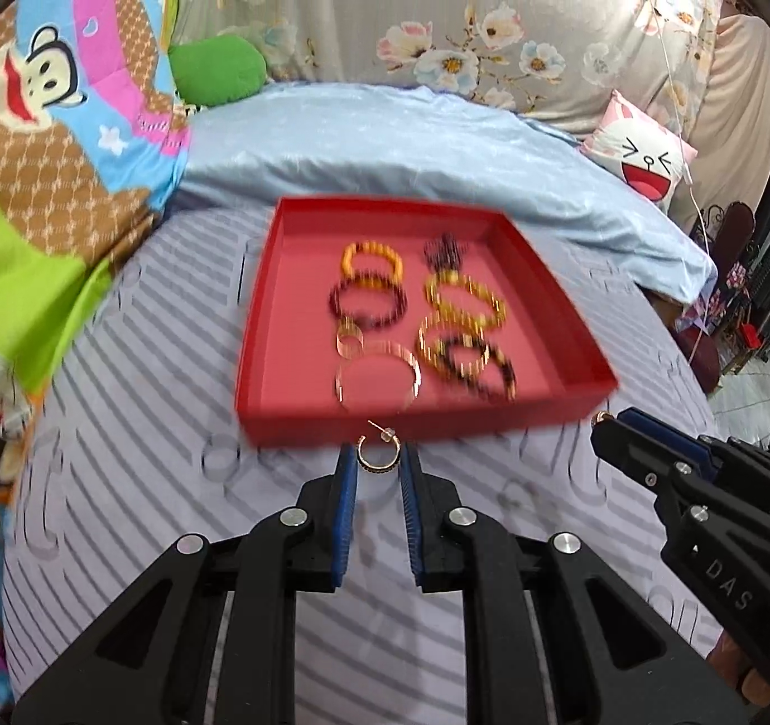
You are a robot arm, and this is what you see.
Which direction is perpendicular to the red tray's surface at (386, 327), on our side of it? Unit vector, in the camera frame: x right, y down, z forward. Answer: x=0.12, y=-0.61, z=-0.79
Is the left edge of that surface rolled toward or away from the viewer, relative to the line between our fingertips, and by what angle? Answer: 5° toward
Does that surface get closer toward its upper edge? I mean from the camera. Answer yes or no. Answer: no
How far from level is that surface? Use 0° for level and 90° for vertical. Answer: 1°
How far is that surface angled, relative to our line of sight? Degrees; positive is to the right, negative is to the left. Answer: 10
